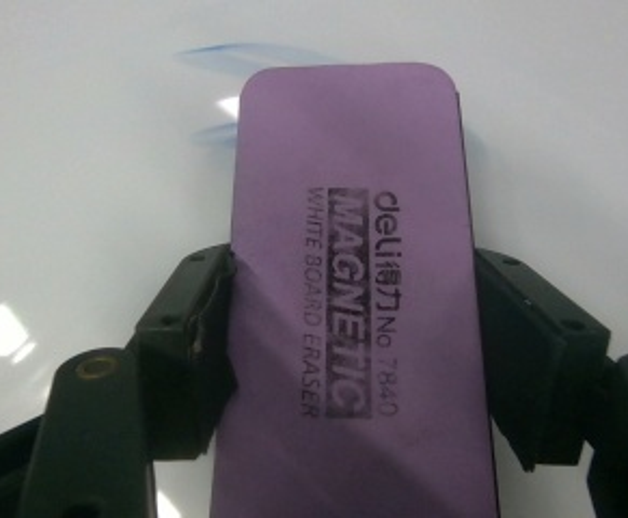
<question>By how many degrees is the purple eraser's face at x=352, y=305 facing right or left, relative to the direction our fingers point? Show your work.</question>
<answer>Normal (right, down, forward): (-0.06, -0.23, -0.97)
Fingers: (-0.03, -0.31, 0.95)
Result: left by 6°</answer>
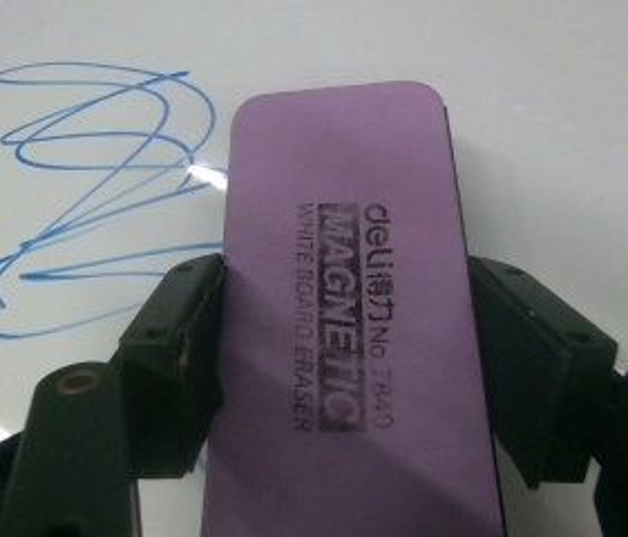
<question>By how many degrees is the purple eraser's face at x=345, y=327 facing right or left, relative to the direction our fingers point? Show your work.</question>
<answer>Normal (right, down, forward): (-0.10, -0.34, -0.94)
Fingers: (-0.04, -0.31, 0.95)
Result: left by 10°</answer>
